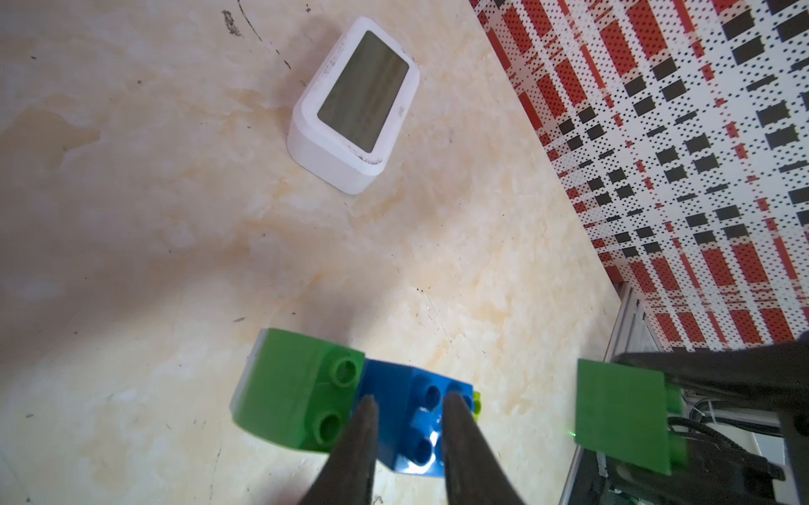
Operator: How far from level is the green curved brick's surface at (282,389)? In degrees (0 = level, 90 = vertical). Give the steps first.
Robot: Normal (right, down, forward): [-0.36, -0.46, -0.81]
Up: [0.53, -0.21, -0.82]
Result: 55 deg
